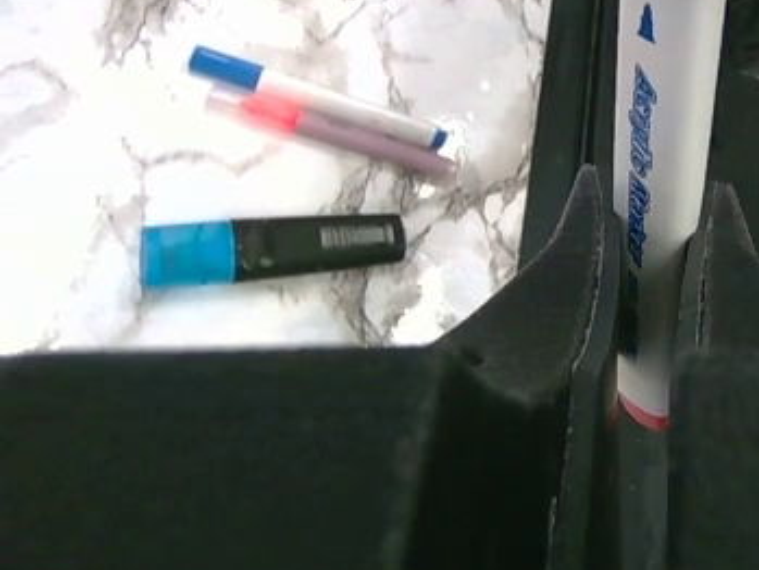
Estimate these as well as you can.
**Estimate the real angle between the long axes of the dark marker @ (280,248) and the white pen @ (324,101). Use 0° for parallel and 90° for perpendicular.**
23°.

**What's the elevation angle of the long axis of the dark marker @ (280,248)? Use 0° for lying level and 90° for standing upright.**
3°.

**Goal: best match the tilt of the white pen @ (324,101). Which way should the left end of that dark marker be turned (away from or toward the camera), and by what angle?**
Turn it 11° away from the camera.

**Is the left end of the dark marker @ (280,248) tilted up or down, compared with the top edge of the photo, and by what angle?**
5° down.

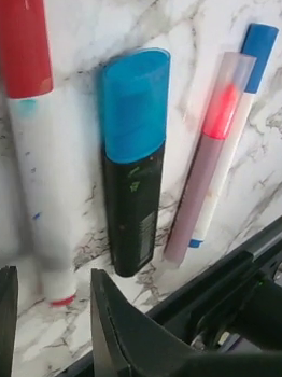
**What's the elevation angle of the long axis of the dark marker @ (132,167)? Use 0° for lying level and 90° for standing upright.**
2°.

